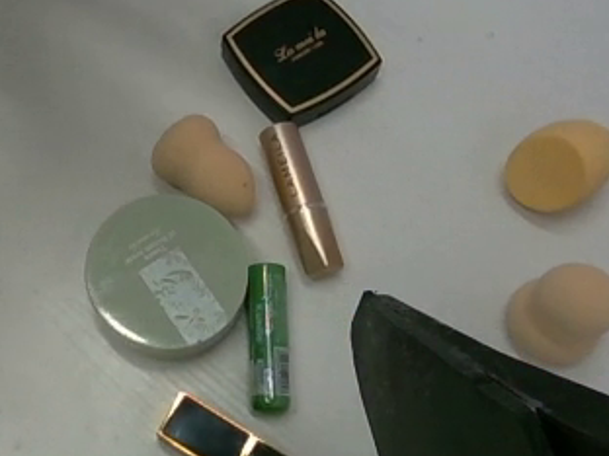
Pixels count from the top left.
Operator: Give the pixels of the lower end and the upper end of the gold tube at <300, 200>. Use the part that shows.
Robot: <328, 277> and <273, 123>
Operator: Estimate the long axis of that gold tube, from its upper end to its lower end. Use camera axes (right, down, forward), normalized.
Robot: (0.31, 0.90, -0.30)
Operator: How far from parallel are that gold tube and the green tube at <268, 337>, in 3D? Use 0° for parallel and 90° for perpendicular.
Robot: 16°
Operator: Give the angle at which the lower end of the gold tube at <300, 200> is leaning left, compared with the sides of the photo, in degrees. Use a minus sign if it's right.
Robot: -20
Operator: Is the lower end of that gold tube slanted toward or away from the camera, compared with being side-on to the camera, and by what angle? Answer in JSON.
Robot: {"direction": "toward", "degrees": 20}
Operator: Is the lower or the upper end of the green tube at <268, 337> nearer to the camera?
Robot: Lower
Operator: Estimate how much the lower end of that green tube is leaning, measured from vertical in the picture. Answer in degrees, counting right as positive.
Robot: 1
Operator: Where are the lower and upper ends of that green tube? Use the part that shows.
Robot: <269, 413> and <267, 263>
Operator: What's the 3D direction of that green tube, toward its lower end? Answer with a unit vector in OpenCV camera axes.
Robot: (0.03, 0.95, -0.32)
